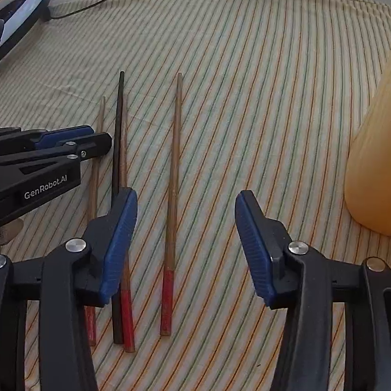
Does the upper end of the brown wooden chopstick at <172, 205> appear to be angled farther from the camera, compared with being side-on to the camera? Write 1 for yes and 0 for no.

1

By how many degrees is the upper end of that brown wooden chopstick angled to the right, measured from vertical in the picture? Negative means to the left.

3

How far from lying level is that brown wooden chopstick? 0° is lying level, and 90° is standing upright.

0°

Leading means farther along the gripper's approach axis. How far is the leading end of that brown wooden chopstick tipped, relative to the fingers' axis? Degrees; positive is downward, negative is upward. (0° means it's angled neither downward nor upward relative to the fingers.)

-42

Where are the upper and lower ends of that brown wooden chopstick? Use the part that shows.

<180, 73> and <165, 335>

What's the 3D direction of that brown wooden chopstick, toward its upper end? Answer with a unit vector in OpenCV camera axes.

(0.02, -0.95, 0.32)

